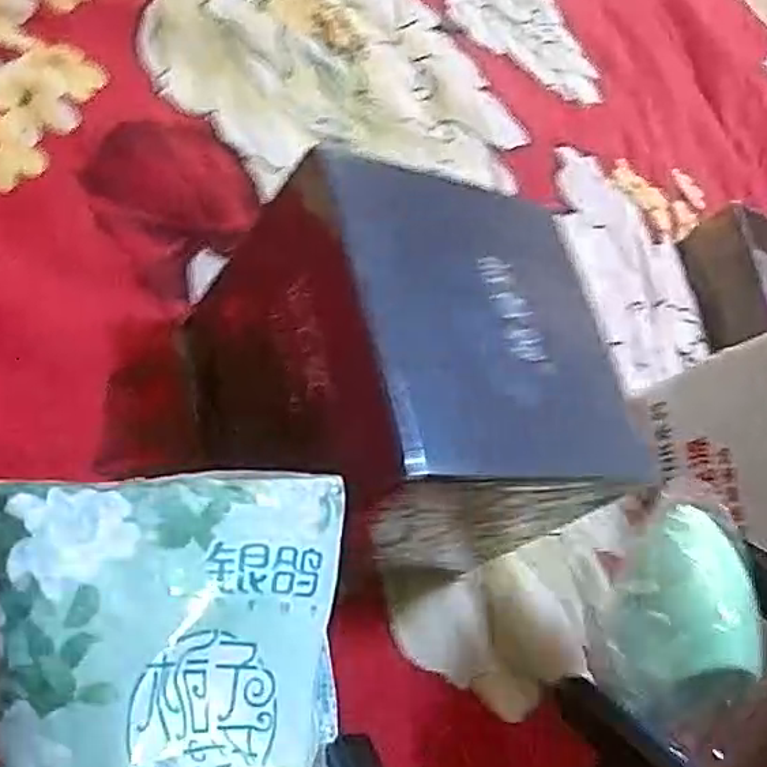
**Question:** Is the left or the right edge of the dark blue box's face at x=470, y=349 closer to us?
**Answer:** the left edge

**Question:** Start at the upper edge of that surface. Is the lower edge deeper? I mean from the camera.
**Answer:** no

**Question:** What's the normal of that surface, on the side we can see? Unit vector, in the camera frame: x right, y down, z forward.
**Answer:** [0.55, -0.45, -0.70]

